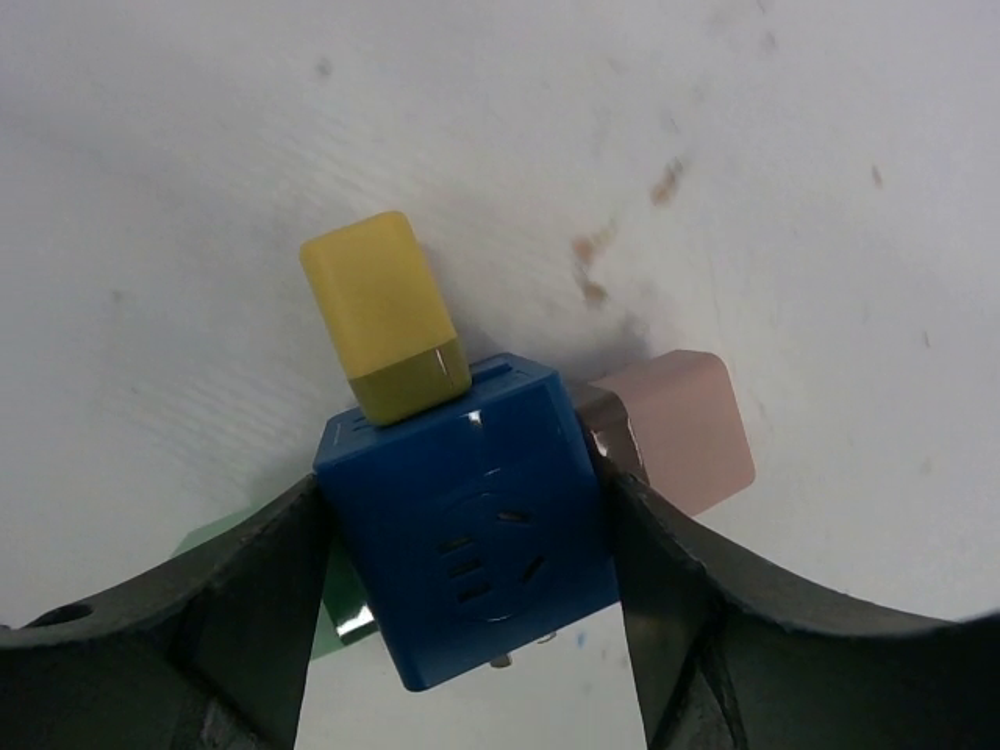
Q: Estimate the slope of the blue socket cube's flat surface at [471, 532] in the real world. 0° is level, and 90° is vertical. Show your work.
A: Normal (right, down, forward): (0.18, 0.20, -0.96)
Up: (0.08, 0.16, -0.98)
Result: 6°.
